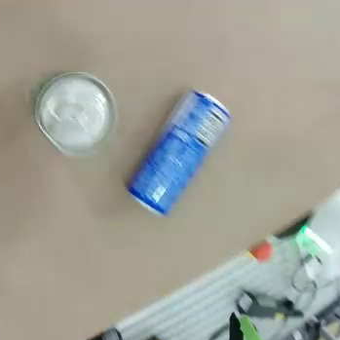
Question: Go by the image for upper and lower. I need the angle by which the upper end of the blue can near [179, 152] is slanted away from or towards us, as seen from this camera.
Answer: 5° away from us

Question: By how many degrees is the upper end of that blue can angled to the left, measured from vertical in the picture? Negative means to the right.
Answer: -33

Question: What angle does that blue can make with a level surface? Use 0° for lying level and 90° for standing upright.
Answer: 3°

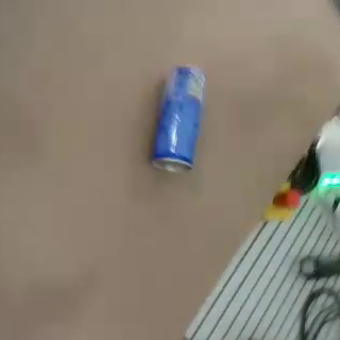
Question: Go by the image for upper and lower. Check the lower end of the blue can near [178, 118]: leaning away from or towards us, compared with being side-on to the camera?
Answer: towards us

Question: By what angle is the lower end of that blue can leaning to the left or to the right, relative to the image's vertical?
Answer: 9° to the left

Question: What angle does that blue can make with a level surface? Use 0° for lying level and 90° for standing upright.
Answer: 3°

